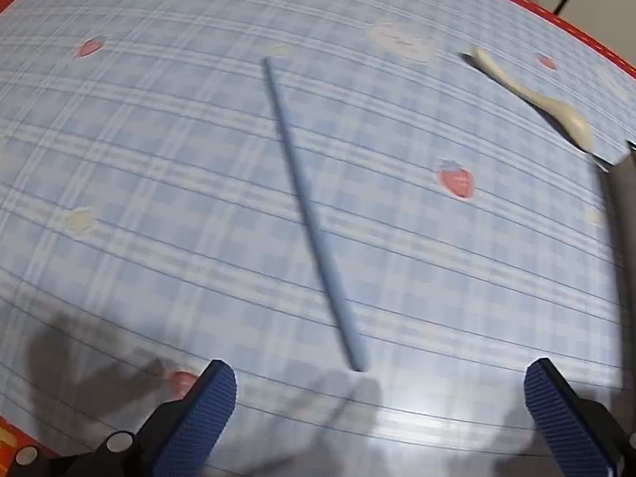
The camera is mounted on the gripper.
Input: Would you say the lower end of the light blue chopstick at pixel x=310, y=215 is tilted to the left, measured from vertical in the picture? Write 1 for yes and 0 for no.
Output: 0
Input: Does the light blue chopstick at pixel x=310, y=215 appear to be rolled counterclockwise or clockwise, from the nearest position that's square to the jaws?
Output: CCW.
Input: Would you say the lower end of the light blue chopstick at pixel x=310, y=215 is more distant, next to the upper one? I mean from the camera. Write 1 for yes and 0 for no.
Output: 0
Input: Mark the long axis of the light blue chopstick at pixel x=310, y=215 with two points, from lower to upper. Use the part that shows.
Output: x=362, y=372 and x=264, y=57
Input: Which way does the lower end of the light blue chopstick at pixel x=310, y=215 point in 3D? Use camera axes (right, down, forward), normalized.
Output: [0.29, 0.88, -0.37]
